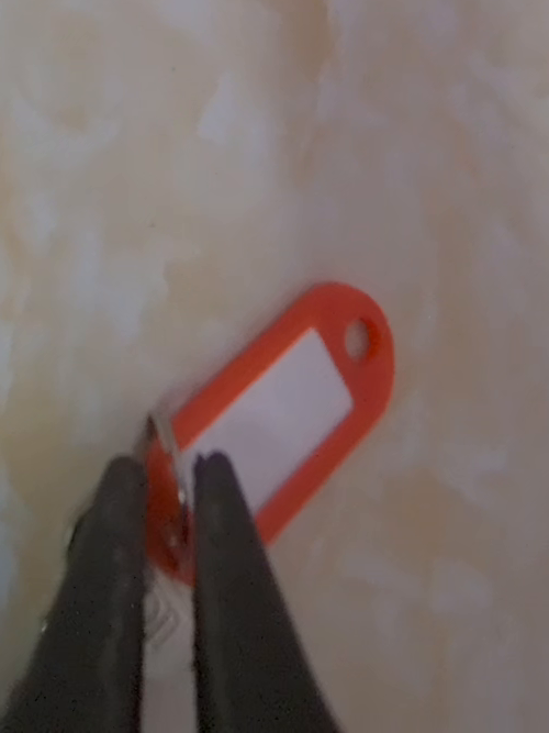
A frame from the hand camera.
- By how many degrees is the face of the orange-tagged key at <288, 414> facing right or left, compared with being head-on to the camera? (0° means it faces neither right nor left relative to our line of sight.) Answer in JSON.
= {"direction": "right", "degrees": 30}
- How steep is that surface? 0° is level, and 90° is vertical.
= 1 deg.
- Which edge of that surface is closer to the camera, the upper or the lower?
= Upper.
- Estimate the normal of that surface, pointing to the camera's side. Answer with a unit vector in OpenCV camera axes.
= [0.48, 0.13, -0.87]
